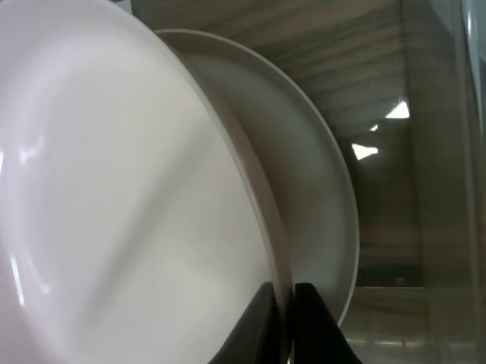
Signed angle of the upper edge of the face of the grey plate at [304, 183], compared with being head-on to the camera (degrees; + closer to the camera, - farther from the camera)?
6
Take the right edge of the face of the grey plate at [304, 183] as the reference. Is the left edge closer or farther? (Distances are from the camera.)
Farther
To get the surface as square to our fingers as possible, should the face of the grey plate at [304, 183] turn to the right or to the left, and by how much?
Turn it 16° to the right
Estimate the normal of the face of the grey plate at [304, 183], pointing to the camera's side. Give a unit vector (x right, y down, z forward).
(-0.36, 0.10, -0.93)
